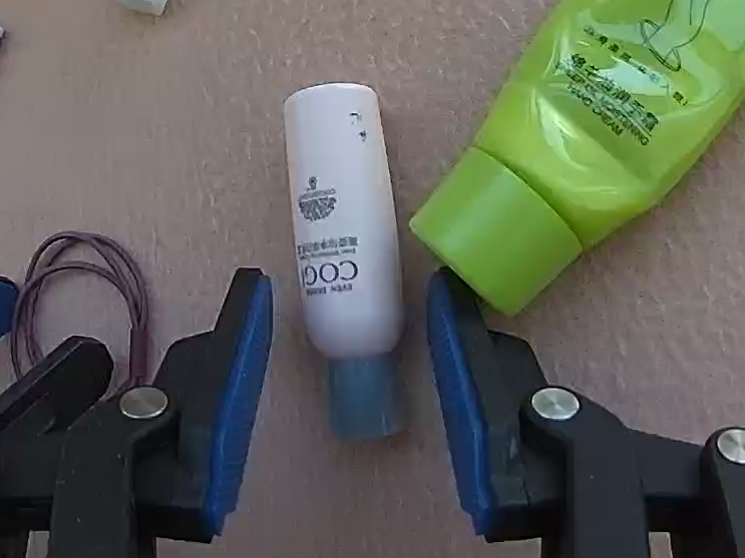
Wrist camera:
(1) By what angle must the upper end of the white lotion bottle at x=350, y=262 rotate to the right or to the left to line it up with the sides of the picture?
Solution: Turn it 6 degrees right
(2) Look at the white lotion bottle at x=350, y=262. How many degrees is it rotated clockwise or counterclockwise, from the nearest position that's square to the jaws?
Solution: 6 degrees CCW
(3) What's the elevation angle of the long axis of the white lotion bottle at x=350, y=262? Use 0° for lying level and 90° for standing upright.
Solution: 7 degrees
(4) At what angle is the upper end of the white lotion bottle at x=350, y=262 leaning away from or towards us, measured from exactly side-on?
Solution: 3 degrees towards
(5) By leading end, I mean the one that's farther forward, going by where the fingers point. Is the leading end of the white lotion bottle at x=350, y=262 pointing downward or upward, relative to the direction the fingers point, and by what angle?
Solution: 66 degrees up
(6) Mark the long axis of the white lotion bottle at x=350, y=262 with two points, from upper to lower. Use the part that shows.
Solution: x=332, y=81 and x=369, y=441
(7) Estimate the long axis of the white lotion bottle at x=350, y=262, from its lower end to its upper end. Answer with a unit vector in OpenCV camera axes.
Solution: [-0.10, -0.99, -0.08]
